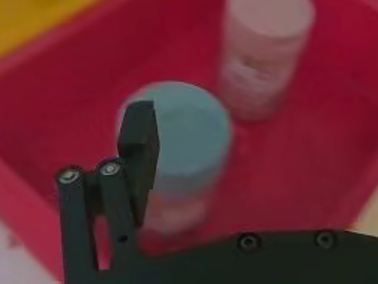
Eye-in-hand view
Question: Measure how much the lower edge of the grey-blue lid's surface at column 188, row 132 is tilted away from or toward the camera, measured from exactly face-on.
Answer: toward the camera by 32°

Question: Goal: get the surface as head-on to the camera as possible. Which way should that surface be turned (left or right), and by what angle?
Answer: turn it left by 7°

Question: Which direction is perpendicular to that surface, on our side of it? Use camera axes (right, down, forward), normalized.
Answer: [0.11, -0.52, -0.85]

